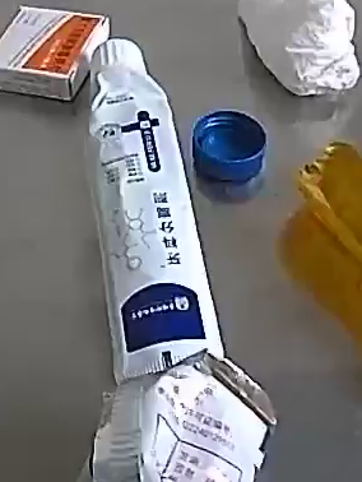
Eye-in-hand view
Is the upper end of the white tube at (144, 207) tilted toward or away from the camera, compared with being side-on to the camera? Away from the camera.
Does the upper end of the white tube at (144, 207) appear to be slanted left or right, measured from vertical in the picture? Left.
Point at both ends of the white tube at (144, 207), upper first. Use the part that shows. (118, 39) and (167, 376)
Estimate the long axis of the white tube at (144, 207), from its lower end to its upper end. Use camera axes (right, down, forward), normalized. x=-0.14, y=-0.82, z=0.55
